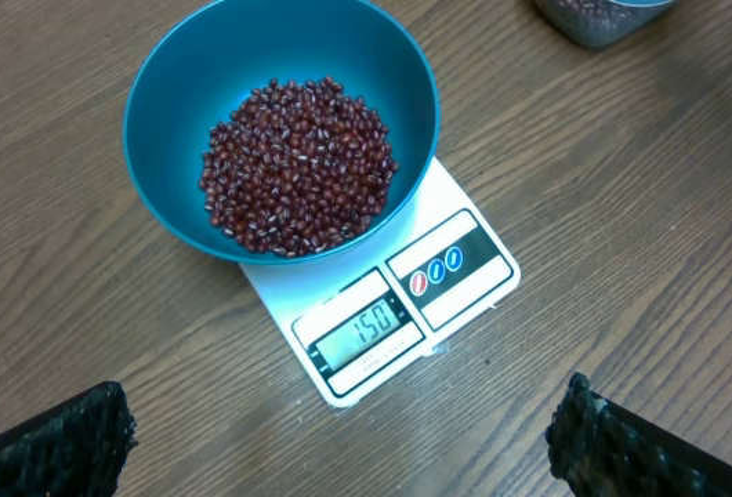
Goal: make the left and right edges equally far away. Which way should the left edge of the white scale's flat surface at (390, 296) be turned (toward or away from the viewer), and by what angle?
turn it 5° away from the viewer
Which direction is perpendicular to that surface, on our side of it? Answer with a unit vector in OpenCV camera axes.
(0.04, -0.21, -0.98)
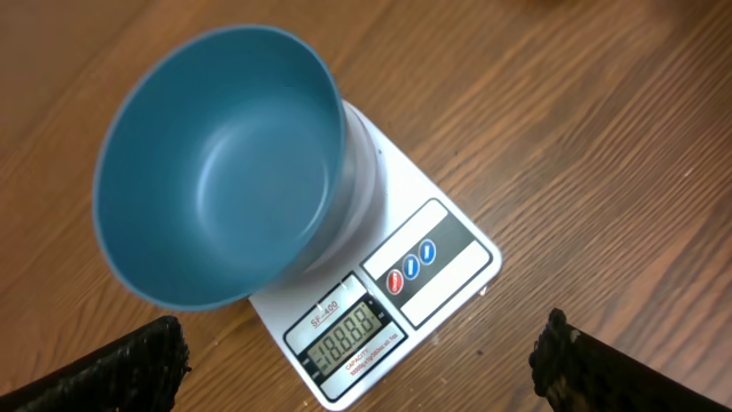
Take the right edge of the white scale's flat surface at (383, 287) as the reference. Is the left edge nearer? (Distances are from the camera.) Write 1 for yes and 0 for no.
0
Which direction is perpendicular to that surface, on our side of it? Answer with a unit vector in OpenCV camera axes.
(-0.24, -0.18, -0.95)
